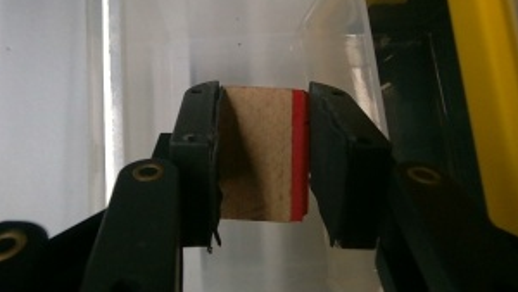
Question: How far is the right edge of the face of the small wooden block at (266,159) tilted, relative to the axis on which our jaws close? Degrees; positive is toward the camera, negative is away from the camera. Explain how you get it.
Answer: Normal (right, down, forward): [-0.02, 0.15, -0.99]
Line between the fingertips: [1.00, 0.00, 0.09]
Result: 6

